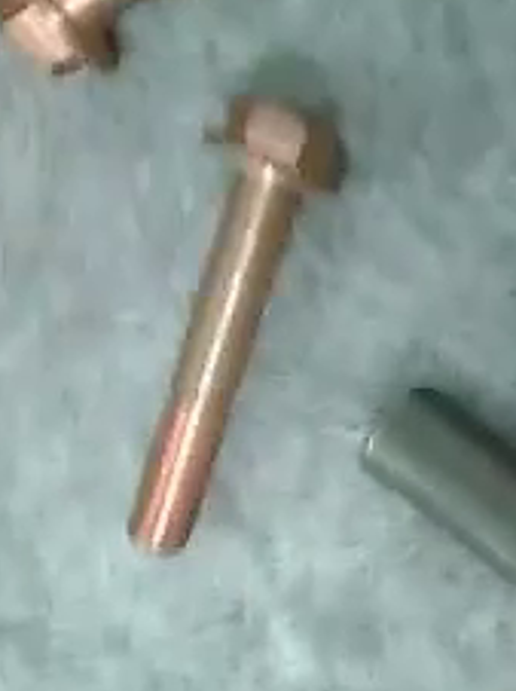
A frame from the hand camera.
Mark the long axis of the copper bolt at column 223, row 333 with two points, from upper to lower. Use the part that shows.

column 299, row 108 and column 148, row 550

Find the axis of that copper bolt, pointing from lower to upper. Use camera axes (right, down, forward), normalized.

x=0.34, y=-0.91, z=-0.25

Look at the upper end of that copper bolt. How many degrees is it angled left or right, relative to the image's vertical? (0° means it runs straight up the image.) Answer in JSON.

{"direction": "right", "degrees": 19}

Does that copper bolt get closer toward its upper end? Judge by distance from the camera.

yep

